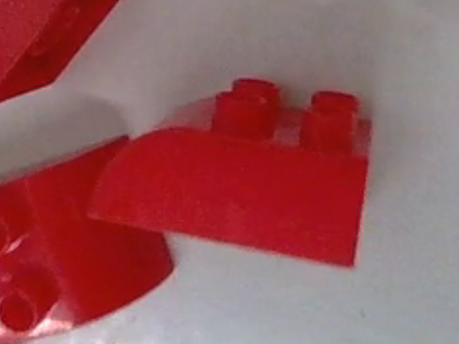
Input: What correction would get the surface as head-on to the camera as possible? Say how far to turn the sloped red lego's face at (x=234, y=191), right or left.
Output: turn it 11 degrees right
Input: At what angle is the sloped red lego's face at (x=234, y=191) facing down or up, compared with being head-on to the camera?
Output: 16 degrees down
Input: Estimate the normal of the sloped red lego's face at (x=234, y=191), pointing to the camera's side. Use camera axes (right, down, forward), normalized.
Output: x=-0.19, y=0.25, z=-0.95
